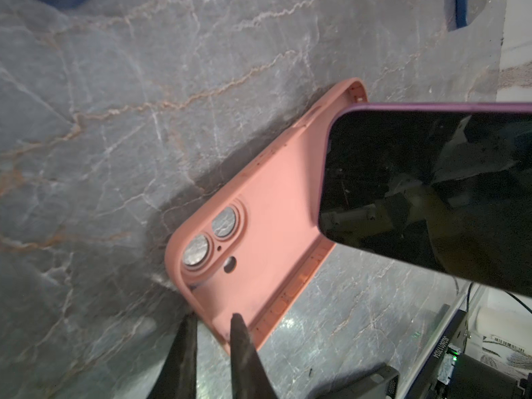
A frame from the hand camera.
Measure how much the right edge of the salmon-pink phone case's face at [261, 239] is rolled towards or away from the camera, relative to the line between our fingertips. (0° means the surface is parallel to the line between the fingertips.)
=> 30 degrees away
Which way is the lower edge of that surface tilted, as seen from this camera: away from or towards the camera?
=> away
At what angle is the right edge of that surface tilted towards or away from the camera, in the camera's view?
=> 43 degrees away
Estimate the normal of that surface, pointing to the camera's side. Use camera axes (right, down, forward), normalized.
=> [0.68, 0.14, -0.72]
